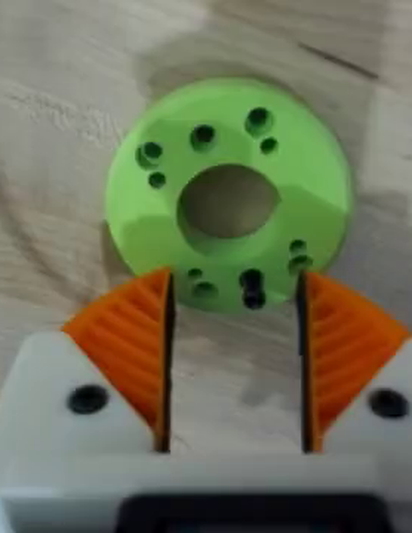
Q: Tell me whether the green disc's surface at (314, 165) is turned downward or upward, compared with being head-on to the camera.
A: down
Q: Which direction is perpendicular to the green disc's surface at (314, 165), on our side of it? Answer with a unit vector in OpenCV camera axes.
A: x=-0.01, y=0.49, z=-0.87
